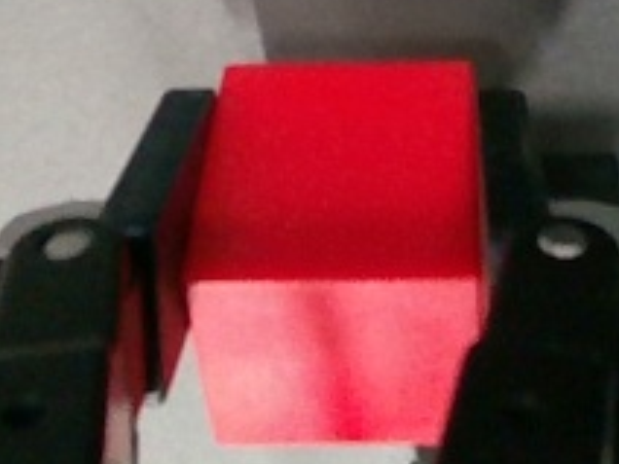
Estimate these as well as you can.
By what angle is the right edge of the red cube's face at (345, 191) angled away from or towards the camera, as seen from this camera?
Towards by 4°
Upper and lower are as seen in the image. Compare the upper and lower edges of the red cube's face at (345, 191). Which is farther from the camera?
Upper
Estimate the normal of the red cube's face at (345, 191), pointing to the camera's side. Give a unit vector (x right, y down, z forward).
[-0.08, -0.54, -0.84]
